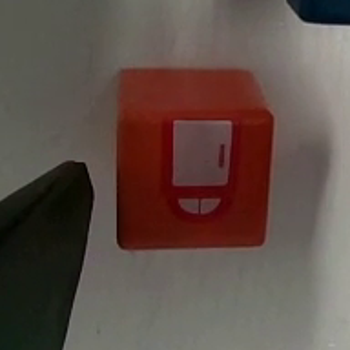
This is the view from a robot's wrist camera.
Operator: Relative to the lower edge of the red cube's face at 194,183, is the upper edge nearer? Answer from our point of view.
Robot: Yes.
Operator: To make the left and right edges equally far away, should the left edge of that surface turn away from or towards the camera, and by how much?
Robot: Turn it 5° away from the camera.
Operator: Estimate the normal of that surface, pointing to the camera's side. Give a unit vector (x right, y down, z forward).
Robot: x=0.06, y=0.40, z=-0.92
